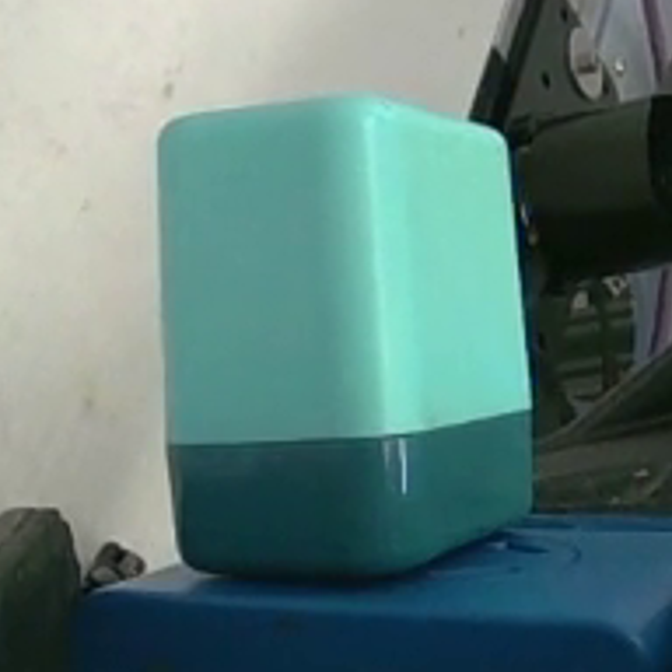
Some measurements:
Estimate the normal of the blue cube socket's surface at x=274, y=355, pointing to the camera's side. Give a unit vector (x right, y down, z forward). [-0.41, -0.18, -0.90]
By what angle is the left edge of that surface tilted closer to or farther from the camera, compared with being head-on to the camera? Farther by 27°
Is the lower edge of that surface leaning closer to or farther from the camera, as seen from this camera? Closer
